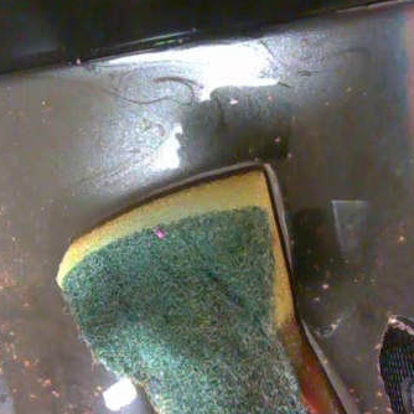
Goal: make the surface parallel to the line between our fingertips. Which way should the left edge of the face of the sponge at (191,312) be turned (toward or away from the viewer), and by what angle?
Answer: Turn it toward the viewer by 6°
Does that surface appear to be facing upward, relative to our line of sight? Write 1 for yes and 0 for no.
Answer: 0
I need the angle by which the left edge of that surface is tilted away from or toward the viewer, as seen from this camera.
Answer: Away by 6°
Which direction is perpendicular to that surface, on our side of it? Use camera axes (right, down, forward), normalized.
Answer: [-0.05, 0.14, -0.99]
